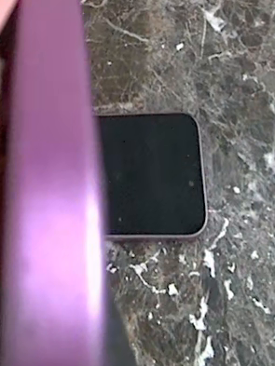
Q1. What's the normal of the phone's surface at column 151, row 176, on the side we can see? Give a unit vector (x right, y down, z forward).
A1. [-0.15, -0.25, -0.96]

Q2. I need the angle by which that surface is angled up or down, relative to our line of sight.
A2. 15 degrees up

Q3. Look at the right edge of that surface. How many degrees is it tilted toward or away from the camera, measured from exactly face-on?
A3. 8 degrees toward

